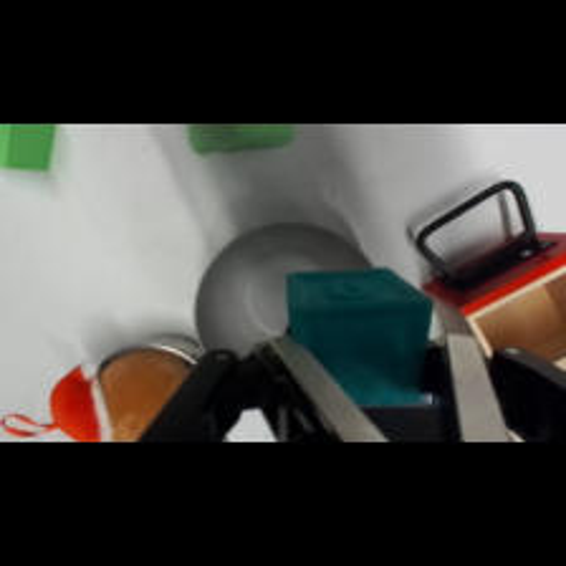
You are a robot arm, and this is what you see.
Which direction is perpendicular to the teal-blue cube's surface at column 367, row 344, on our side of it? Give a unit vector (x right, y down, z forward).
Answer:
[0.07, 0.23, -0.97]
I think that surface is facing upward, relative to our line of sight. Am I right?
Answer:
No.
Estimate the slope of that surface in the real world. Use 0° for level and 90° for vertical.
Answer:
4°.
